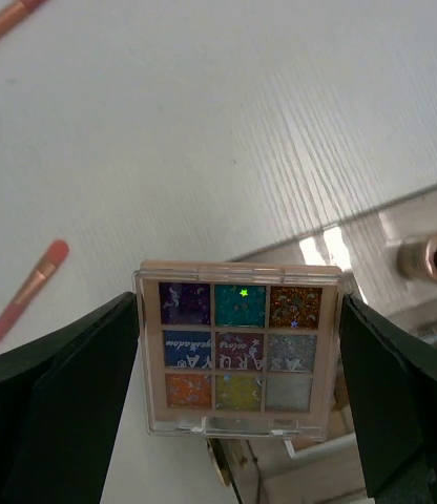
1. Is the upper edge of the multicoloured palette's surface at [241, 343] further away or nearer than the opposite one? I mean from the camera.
Nearer
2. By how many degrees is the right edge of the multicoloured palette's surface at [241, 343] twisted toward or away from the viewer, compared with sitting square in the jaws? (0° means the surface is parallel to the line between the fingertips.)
0 degrees
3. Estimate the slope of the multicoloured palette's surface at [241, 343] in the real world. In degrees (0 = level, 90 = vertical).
24 degrees
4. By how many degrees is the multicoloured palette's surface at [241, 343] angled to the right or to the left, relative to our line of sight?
To the left by 3 degrees
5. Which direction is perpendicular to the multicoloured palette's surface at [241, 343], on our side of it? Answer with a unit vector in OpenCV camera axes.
x=-0.09, y=0.37, z=-0.92
